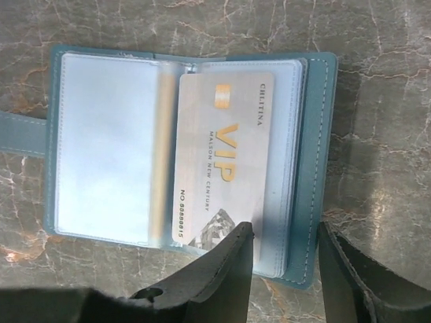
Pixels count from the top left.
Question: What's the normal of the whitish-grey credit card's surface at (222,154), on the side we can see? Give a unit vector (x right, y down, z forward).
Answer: [-0.59, 0.03, -0.80]

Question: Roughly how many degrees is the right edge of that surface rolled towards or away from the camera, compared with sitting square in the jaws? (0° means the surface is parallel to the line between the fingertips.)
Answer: 24° towards the camera

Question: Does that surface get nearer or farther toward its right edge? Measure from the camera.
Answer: Nearer

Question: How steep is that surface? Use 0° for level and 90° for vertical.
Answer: 17°

